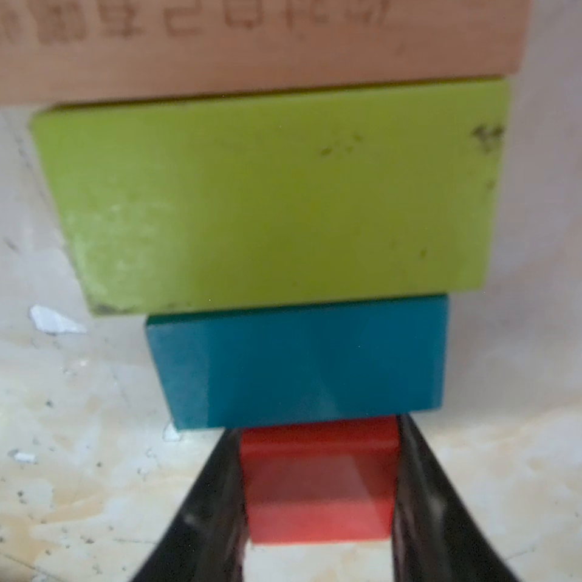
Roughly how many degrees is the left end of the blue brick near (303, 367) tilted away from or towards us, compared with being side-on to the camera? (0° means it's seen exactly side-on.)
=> 4° away
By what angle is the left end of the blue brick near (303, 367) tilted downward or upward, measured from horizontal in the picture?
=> 5° down
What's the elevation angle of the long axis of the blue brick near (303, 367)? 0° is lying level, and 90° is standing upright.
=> 0°
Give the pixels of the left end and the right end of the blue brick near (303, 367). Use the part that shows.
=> (143, 382) and (456, 353)
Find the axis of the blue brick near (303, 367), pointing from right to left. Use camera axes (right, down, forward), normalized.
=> [-0.99, 0.08, 0.09]
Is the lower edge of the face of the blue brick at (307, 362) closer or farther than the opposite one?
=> farther
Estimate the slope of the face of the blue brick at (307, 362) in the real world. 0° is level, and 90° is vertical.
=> 0°
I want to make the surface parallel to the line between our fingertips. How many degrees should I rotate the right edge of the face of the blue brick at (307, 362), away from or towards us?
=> turn it 2° towards us
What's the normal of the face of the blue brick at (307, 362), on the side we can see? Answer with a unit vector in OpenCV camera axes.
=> [-0.02, 0.59, -0.81]
